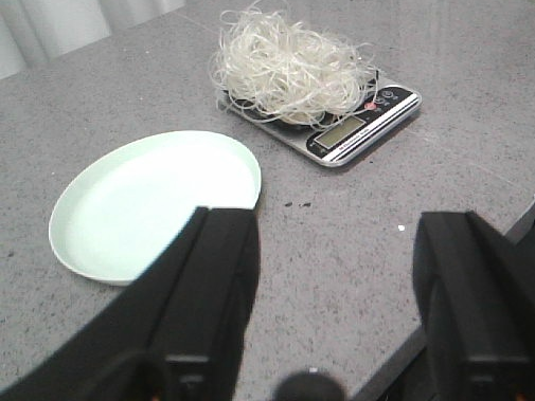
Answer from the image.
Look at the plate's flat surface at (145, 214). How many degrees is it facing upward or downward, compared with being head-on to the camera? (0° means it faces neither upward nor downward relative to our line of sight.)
46 degrees upward
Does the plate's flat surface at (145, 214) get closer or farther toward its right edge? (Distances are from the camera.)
closer
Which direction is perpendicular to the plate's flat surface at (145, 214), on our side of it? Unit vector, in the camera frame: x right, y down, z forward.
x=-0.17, y=-0.69, z=-0.70
